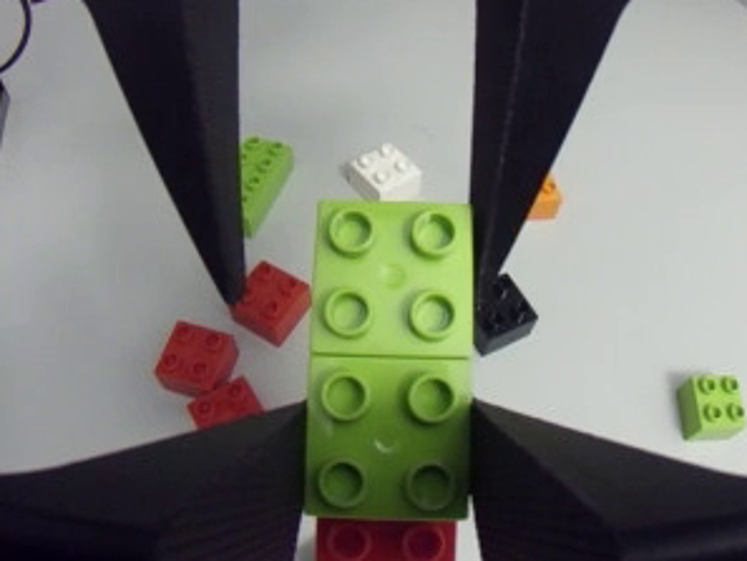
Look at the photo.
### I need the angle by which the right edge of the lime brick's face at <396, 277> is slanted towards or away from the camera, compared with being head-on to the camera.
Towards by 1 degree.

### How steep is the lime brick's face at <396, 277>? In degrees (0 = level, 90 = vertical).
21 degrees.

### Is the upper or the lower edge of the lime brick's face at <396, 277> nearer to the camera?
Lower.

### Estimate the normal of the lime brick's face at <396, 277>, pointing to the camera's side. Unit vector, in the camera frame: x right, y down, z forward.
x=-0.05, y=-0.25, z=-0.97

